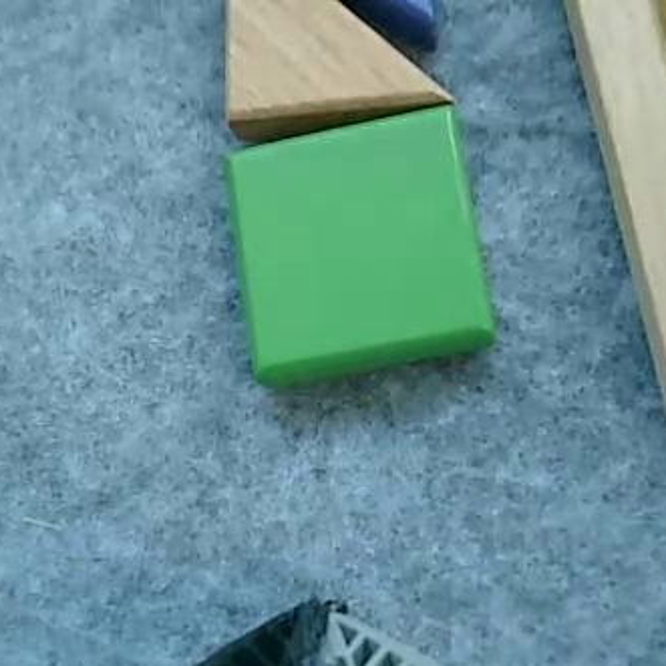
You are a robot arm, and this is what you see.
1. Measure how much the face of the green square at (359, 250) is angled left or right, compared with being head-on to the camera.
Left by 9°.
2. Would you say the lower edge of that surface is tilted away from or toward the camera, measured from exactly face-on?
Toward.
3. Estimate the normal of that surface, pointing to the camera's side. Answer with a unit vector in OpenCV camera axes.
[-0.17, -0.26, -0.95]
